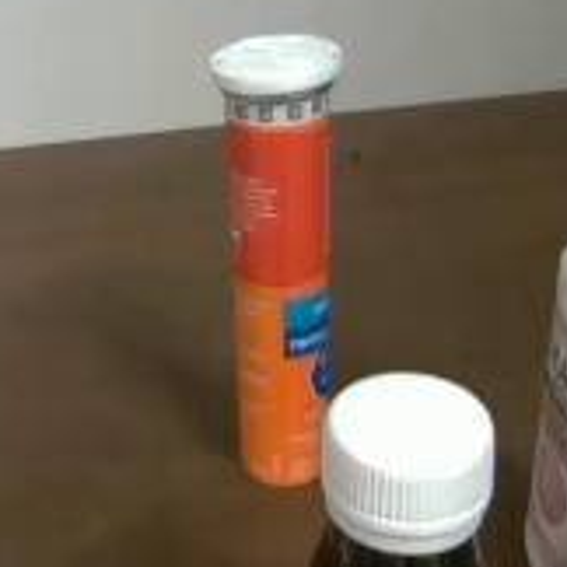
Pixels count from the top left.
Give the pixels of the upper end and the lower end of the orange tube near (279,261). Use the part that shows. (273,36) and (284,484)
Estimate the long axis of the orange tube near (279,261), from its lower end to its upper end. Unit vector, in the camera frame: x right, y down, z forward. [-0.02, -0.83, -0.55]
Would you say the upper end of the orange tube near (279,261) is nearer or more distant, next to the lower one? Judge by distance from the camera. Nearer.
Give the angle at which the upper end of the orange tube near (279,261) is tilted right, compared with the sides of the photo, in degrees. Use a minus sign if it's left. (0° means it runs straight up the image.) -1
